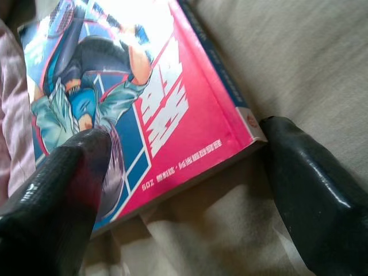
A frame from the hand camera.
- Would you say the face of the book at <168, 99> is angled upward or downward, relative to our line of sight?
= Up.
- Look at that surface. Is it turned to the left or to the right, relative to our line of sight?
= Left.
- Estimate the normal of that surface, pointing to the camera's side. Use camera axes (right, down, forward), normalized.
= [-0.59, -0.12, -0.80]
